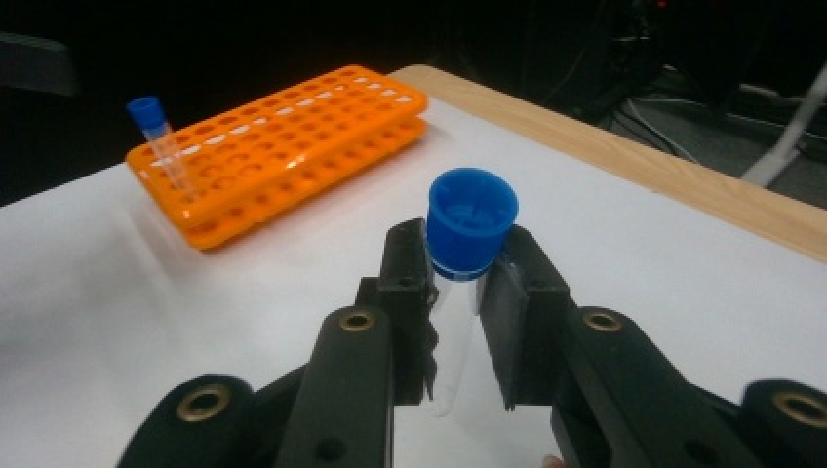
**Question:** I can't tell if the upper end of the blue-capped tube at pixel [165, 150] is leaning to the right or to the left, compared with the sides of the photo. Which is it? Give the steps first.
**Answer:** Ends: upper [141, 98]; lower [188, 198]
Result: to the left

